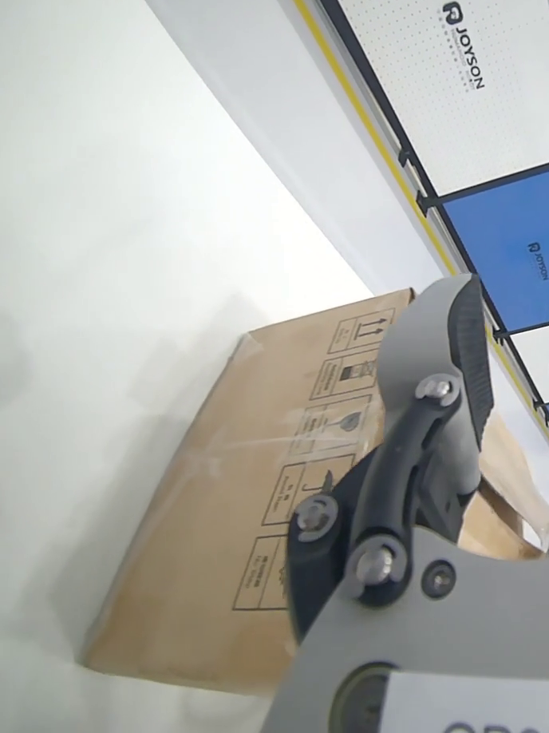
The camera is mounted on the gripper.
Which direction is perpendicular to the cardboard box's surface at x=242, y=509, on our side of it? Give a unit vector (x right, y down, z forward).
(-0.64, -0.59, -0.49)

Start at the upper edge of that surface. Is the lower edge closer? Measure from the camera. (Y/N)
Y

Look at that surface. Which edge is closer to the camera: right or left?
Right

